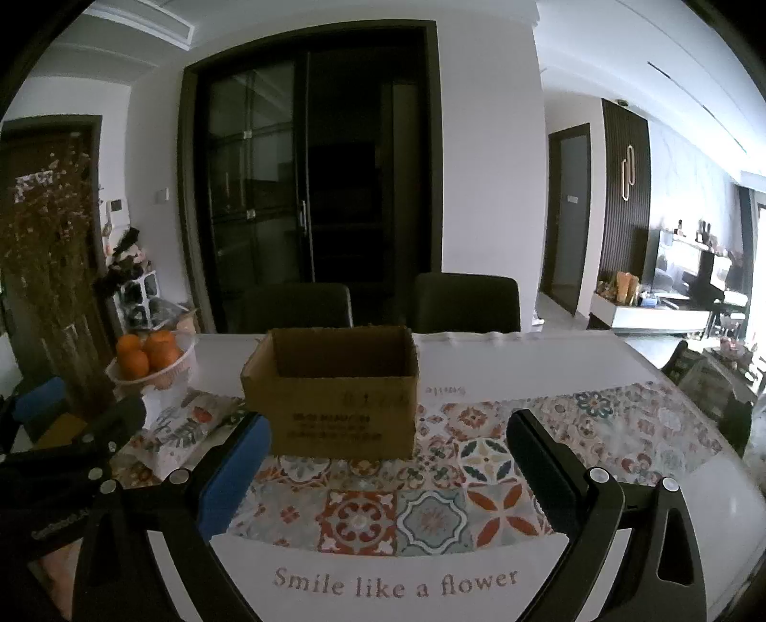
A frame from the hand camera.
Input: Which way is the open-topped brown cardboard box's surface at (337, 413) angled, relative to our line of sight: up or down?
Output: down
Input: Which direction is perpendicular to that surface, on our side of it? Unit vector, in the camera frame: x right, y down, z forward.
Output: [0.00, 0.38, -0.92]
